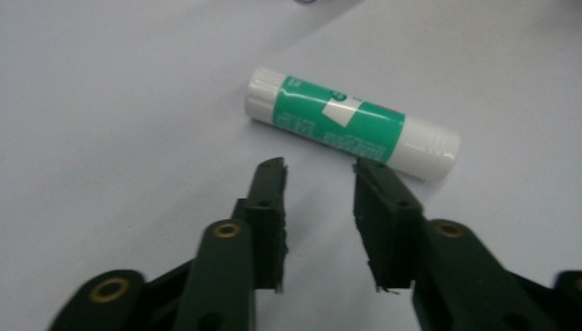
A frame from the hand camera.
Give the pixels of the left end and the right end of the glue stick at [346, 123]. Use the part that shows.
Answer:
[247, 87] and [454, 162]
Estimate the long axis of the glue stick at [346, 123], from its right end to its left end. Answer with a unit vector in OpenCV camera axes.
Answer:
[-0.93, -0.36, 0.09]
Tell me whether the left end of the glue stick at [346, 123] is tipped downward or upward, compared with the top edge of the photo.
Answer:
Upward
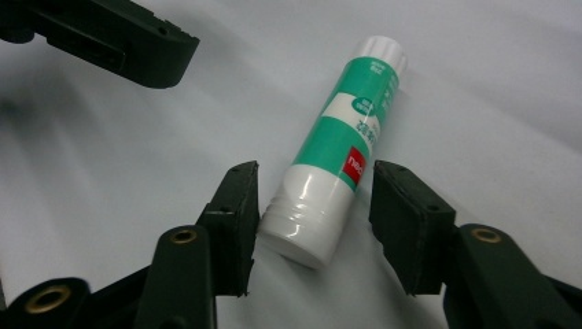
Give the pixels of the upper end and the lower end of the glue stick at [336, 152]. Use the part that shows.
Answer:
[388, 38] and [288, 257]
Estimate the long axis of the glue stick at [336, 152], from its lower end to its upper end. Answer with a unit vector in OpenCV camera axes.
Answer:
[0.42, -0.81, 0.40]
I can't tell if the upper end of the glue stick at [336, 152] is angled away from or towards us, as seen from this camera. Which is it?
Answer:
Away from us
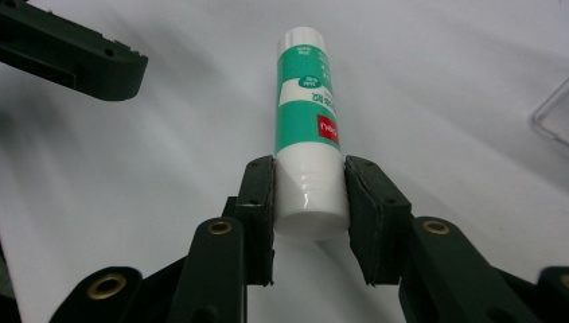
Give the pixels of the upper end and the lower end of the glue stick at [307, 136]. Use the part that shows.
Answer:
[297, 27] and [316, 239]
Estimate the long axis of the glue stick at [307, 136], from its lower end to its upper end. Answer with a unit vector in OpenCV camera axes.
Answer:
[-0.02, -0.80, 0.60]
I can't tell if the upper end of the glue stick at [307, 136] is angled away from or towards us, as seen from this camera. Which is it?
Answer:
Away from us
